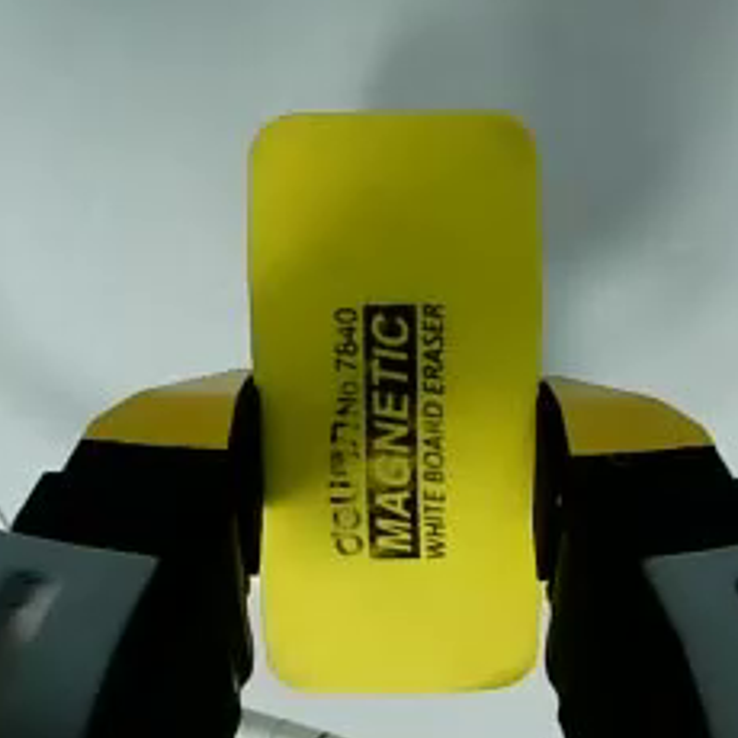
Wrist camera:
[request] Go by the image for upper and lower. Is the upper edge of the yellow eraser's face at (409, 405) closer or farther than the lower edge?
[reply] closer
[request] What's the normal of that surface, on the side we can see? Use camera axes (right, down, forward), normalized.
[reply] x=-0.05, y=0.15, z=-0.99
